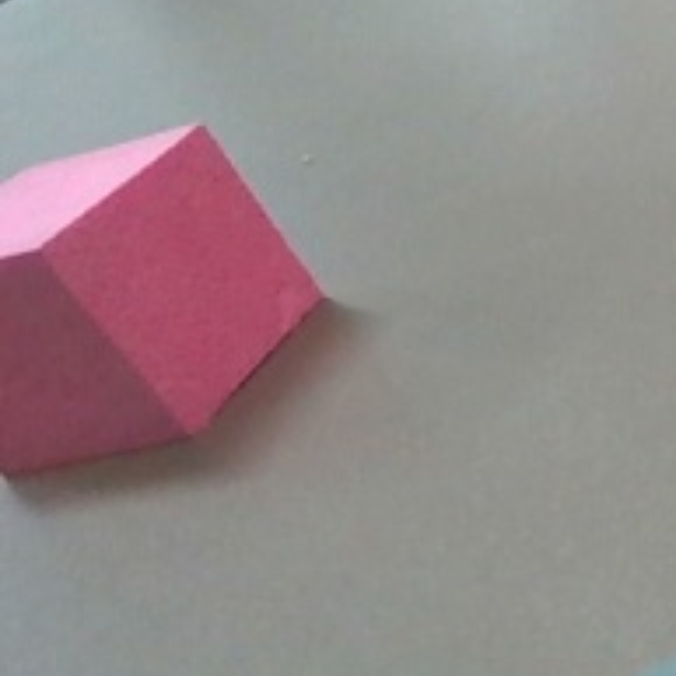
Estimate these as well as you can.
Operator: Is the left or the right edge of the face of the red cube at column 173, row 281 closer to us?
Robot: left
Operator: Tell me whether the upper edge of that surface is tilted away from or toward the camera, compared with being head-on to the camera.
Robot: away
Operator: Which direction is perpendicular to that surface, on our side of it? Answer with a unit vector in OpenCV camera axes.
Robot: x=0.74, y=-0.17, z=-0.65
